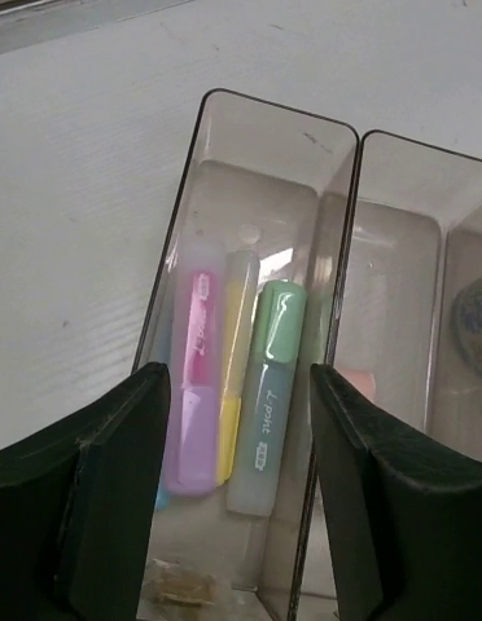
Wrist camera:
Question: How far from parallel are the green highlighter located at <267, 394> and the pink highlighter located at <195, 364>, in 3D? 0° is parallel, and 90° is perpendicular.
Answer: 10°

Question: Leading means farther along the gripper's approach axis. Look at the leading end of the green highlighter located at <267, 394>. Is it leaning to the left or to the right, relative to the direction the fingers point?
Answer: To the right

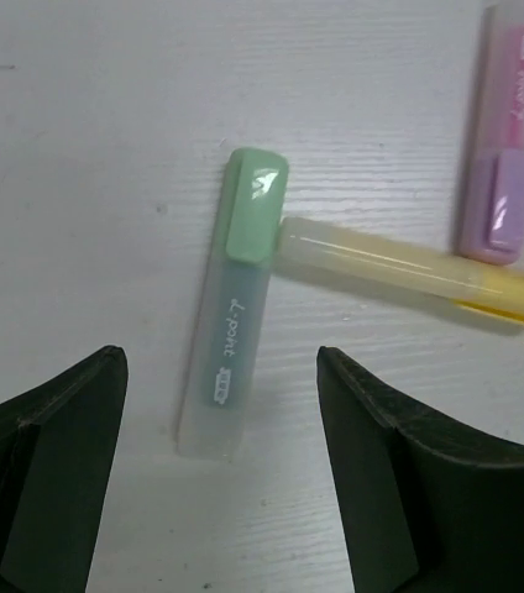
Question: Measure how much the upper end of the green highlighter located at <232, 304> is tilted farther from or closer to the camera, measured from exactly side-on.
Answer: Closer to the camera by 3°

